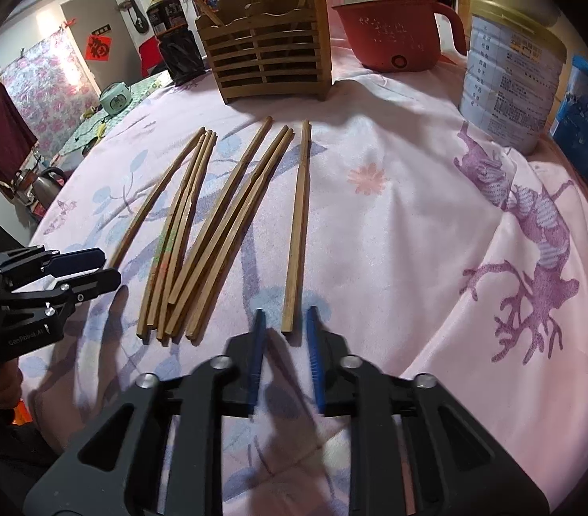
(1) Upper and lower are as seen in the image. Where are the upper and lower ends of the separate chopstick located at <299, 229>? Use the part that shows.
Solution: <308, 120> and <288, 338>
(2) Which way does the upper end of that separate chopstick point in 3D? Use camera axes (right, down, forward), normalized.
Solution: (0.09, -0.87, 0.49)
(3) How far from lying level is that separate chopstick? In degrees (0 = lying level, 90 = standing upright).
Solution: 1 degree.
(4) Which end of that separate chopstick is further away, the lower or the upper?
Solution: The upper end.
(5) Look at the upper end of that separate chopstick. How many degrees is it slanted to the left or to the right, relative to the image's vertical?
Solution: To the right by 5 degrees.
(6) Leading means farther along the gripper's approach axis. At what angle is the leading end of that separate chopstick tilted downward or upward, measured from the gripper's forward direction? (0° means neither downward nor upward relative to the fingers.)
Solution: Upward by 45 degrees.
